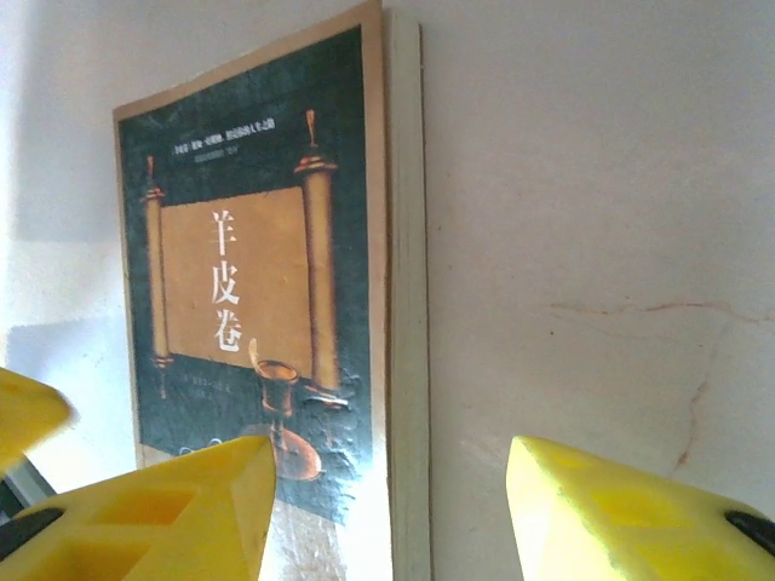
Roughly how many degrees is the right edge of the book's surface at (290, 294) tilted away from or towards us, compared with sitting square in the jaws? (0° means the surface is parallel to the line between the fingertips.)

35 deg towards us

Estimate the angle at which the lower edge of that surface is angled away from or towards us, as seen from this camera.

7 deg away from us

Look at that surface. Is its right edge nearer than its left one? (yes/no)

yes

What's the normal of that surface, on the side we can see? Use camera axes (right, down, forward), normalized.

x=-0.58, y=0.08, z=-0.81

